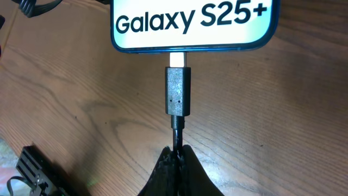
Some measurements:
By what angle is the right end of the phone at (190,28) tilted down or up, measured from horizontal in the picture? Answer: up by 2 degrees
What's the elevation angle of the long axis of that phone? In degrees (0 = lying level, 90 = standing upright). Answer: 7 degrees
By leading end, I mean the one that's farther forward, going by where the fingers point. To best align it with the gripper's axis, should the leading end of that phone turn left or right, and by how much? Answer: turn it right by 69 degrees
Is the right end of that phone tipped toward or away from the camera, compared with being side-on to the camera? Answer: toward the camera
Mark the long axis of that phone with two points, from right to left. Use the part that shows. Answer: (276,26) and (110,31)
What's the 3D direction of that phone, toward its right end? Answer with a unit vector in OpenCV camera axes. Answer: [0.94, 0.11, -0.34]
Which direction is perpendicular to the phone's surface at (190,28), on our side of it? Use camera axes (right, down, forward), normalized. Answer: [-0.34, 0.09, -0.94]
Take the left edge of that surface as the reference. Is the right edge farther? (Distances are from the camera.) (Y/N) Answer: N
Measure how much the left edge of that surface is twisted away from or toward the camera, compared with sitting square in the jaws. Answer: away from the camera by 20 degrees
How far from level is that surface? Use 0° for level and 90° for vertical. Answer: 13 degrees
